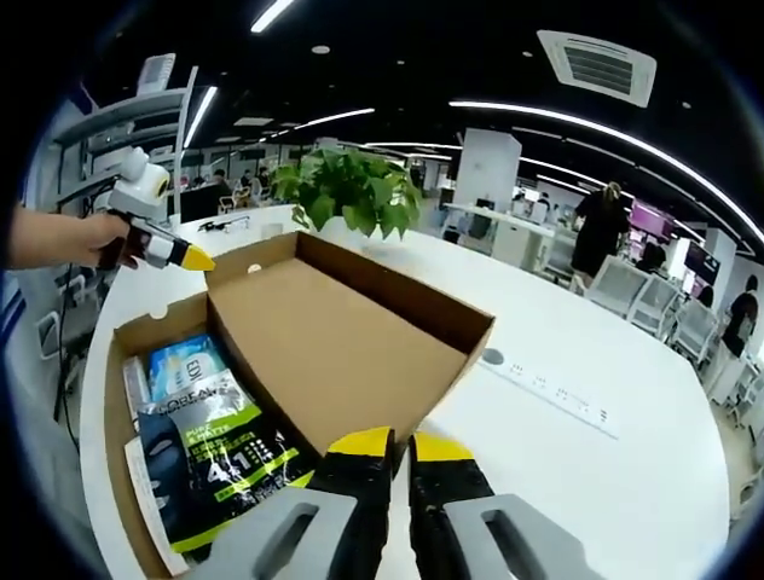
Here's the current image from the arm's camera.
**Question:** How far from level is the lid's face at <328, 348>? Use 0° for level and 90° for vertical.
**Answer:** 9°

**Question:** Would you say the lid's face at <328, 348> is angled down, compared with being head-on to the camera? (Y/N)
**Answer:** N

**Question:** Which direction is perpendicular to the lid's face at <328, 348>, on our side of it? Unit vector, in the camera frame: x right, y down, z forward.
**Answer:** [0.00, -0.84, -0.54]

